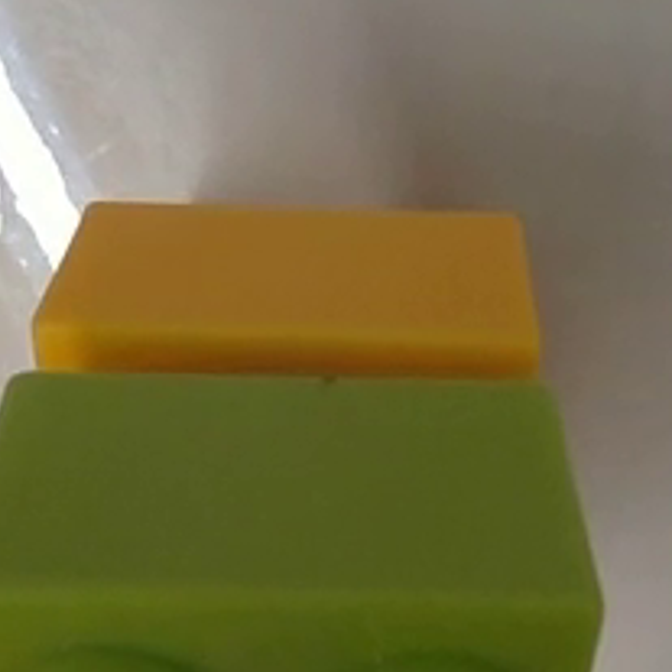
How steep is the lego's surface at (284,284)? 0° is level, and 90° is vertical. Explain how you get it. Normal (right, down, forward): x=0.05, y=-0.87, z=-0.50
Up: x=-0.05, y=0.43, z=-0.90
Result: 86 degrees
